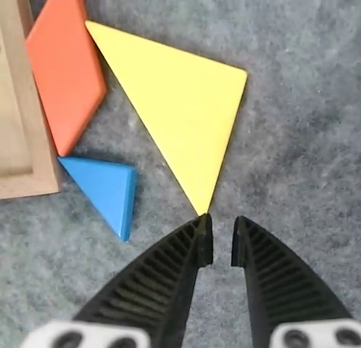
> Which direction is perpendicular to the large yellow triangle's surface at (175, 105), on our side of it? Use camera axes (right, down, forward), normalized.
x=-0.18, y=0.20, z=-0.96
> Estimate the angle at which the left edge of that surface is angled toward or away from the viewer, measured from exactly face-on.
11 degrees away from the viewer
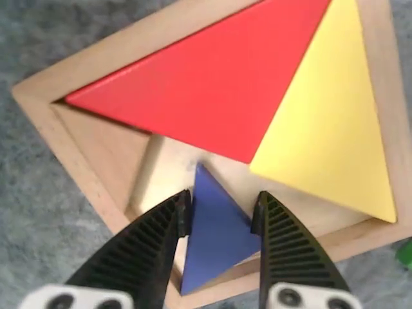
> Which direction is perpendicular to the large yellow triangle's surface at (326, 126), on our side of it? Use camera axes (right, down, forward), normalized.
x=0.08, y=0.35, z=-0.93
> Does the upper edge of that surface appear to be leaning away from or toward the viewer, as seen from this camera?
Toward the viewer
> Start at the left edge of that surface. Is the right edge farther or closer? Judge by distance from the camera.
Farther
